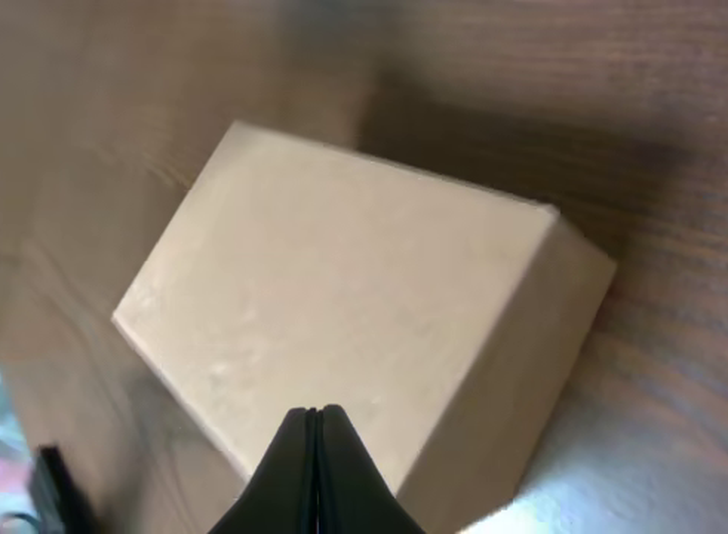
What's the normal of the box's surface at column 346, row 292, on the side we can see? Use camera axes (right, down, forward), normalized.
x=-0.55, y=-0.24, z=-0.80
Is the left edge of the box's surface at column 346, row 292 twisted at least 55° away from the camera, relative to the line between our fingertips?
no
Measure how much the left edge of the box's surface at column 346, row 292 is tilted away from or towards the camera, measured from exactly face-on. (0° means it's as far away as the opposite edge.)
37° away from the camera
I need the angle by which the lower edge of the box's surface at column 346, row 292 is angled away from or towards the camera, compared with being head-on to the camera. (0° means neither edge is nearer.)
14° towards the camera
